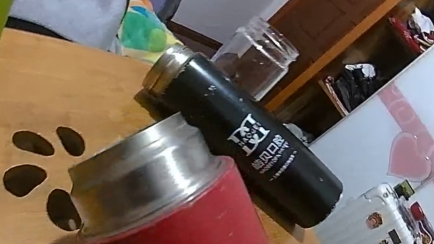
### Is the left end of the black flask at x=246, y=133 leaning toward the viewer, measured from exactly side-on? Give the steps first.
Ends: left x=161, y=54; right x=326, y=216
Axis, right to left (right, down, forward): (-0.72, -0.68, -0.13)
Result: yes

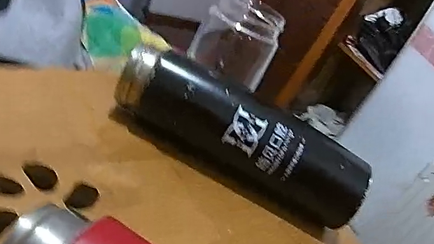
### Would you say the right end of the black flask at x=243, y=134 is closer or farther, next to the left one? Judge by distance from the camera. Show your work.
Ends: right x=358, y=208; left x=122, y=68
Axis, left to right (right, down, forward): (0.87, 0.49, 0.08)
Result: farther

